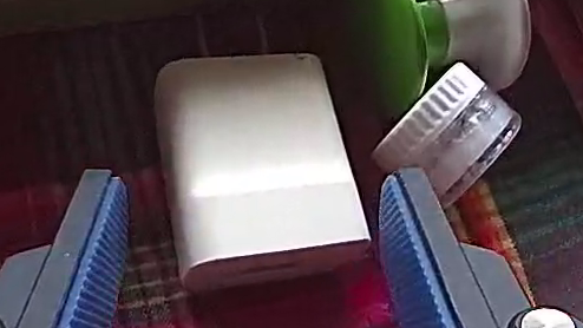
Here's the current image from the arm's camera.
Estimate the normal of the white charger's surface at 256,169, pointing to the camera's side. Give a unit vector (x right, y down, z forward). x=0.26, y=-0.43, z=-0.87
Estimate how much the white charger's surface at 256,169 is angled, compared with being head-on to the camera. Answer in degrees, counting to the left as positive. -14
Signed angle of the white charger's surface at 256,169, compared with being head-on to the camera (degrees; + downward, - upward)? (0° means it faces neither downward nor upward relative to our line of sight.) -25
